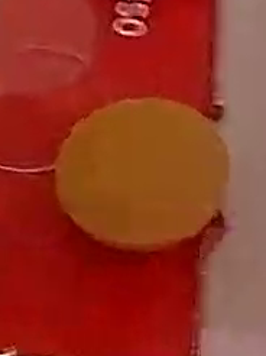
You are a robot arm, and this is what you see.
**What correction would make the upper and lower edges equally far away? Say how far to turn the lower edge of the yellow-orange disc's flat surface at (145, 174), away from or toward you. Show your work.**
Normal (right, down, forward): x=-0.07, y=-0.40, z=-0.91
Result: turn it 24 degrees away from me

